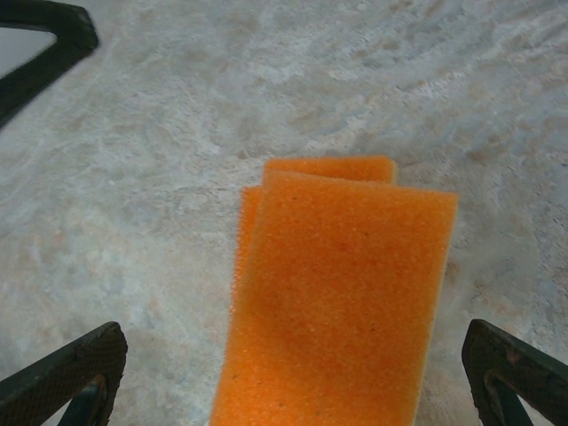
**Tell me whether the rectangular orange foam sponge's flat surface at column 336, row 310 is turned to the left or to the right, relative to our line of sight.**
left

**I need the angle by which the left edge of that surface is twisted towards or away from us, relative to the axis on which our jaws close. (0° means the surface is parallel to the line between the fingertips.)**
23° away

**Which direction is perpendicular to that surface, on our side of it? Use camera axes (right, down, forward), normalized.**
[-0.41, -0.18, -0.90]

